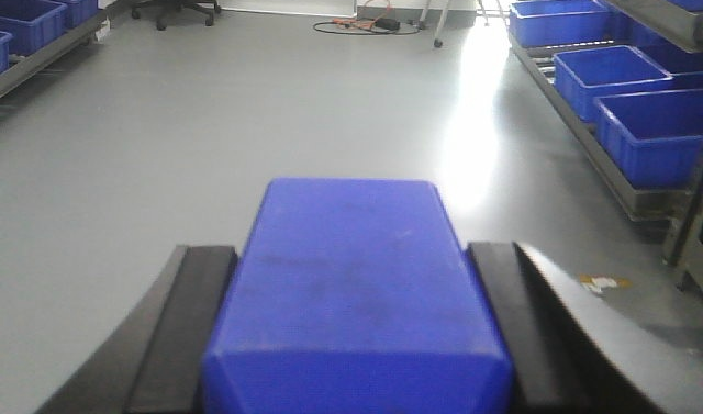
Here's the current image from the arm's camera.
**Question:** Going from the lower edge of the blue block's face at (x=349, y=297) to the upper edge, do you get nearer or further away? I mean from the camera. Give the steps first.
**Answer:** Normal (right, down, forward): x=0.01, y=-0.86, z=-0.51
Result: further away

